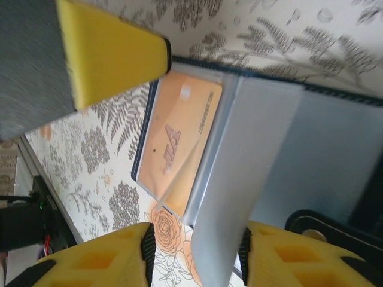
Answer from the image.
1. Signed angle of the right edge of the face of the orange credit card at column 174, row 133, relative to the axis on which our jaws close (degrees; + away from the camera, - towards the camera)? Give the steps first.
Normal (right, down, forward): [-0.69, -0.01, -0.72]
Line between the fingertips: [1.00, -0.02, -0.01]
Result: -43
